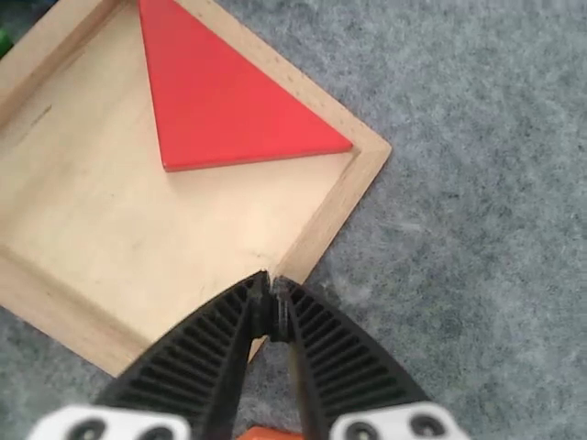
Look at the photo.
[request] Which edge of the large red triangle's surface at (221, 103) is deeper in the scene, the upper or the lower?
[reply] the upper edge
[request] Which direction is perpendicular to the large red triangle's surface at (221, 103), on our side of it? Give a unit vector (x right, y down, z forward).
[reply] (0.20, -0.10, -0.98)
